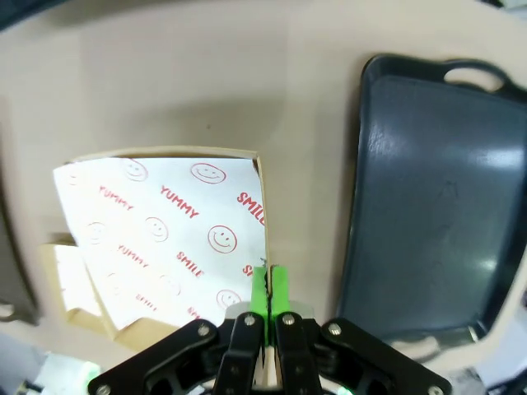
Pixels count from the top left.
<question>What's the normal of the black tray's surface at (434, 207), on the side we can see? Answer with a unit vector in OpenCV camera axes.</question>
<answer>[-0.03, 0.32, -0.95]</answer>
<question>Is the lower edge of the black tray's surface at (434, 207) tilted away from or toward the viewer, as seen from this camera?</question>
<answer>away</answer>
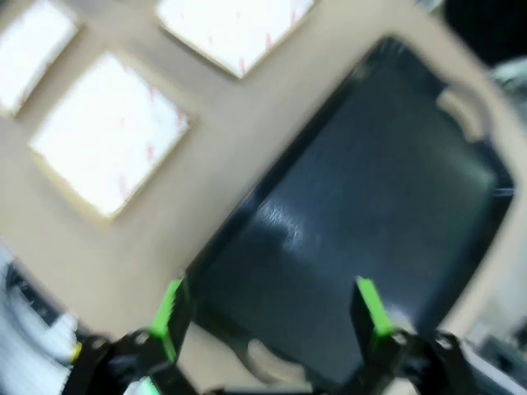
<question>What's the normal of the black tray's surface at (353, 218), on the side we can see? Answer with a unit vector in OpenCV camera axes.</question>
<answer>[0.10, 0.04, -0.99]</answer>
